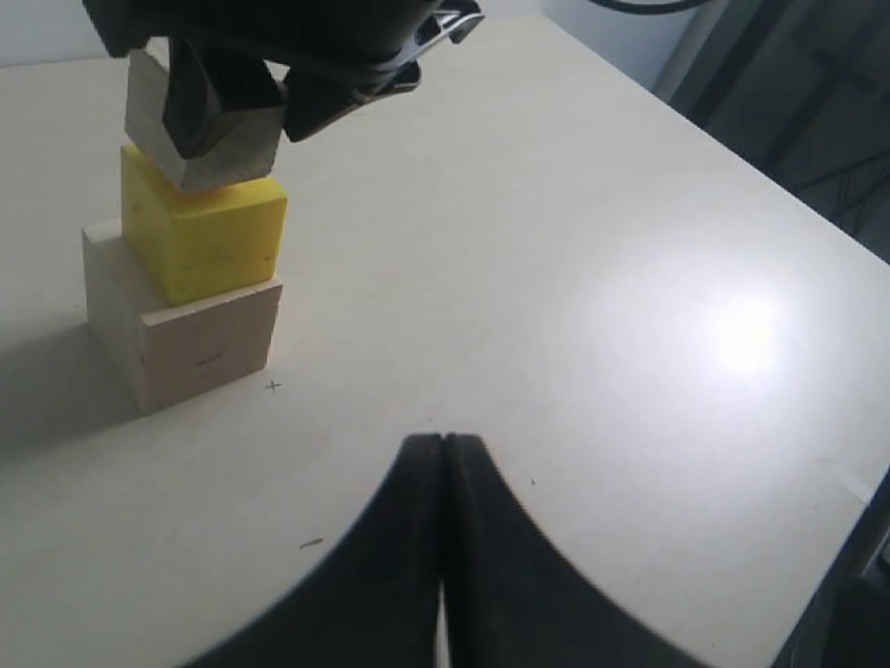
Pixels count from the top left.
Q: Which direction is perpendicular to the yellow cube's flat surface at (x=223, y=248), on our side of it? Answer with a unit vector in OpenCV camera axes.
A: [0.59, 0.69, -0.41]
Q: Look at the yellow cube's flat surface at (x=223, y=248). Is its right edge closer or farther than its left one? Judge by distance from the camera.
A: farther
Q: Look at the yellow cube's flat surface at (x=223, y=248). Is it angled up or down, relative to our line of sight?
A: down
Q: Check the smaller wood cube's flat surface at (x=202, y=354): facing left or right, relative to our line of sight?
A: right
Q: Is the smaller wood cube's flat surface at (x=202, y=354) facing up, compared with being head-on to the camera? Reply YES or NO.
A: NO
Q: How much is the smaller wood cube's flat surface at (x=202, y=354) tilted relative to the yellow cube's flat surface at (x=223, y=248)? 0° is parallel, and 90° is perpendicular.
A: 3 deg
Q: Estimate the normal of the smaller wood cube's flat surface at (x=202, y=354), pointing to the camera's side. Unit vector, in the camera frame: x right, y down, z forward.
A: [0.63, 0.69, -0.37]
